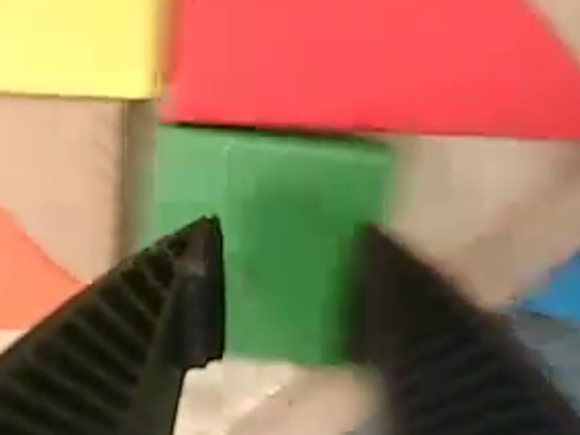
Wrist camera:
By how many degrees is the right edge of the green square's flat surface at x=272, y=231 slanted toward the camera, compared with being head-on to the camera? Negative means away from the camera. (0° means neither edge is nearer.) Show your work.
Normal (right, down, forward): x=0.02, y=0.37, z=-0.93
Result: 0

